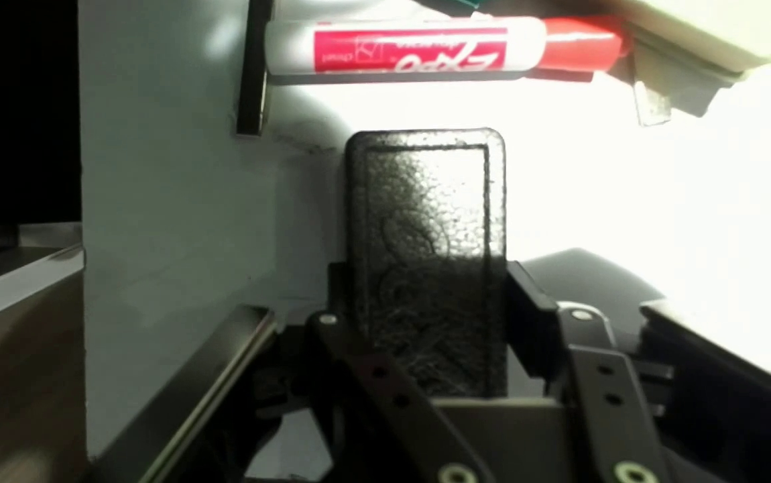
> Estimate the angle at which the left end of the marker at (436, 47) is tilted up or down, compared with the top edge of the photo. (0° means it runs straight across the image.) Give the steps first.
Ends: left (265, 49); right (631, 44)
Result: down by 1°
